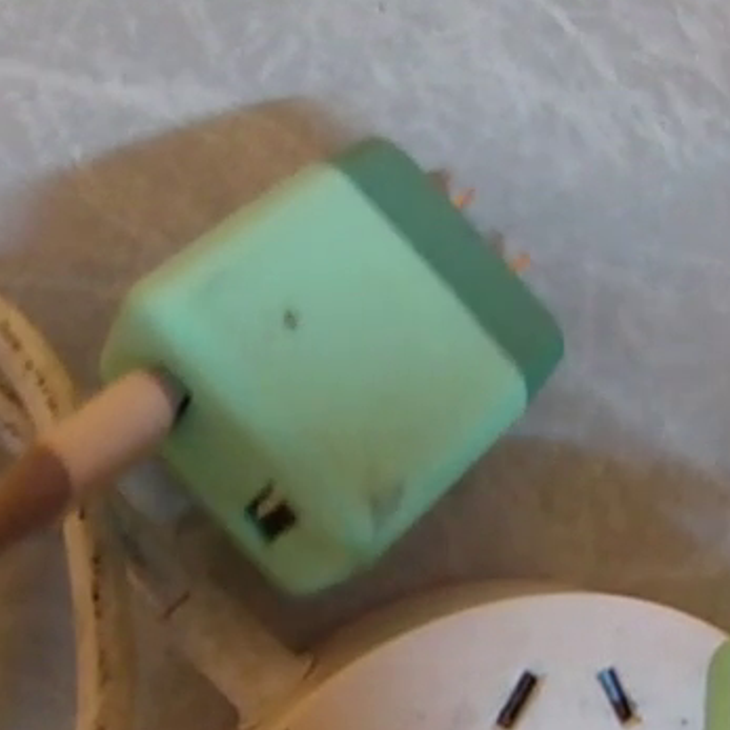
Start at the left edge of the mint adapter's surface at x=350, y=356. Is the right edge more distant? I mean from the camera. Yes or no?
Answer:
yes
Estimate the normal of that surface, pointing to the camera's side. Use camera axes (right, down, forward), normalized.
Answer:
(0.24, -0.24, -0.94)
